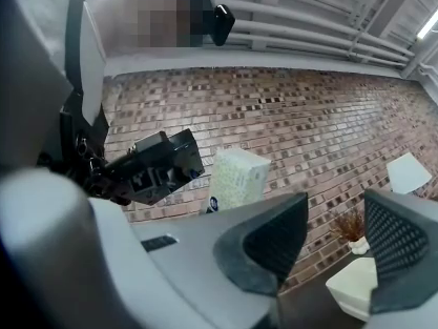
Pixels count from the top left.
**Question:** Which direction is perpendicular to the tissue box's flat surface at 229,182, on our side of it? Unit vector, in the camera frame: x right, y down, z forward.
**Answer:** (-0.75, 0.12, -0.65)

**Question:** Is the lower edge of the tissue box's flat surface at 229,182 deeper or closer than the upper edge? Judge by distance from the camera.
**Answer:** Deeper.

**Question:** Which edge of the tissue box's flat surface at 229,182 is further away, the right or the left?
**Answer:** The left edge.

